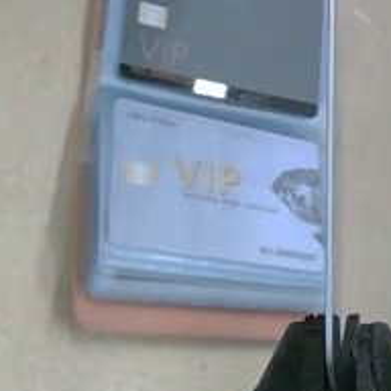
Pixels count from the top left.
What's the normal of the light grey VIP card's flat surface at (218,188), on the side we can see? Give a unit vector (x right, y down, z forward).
x=0.44, y=-0.31, z=-0.84
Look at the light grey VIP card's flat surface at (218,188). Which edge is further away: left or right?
the right edge
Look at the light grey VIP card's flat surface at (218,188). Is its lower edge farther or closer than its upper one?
closer
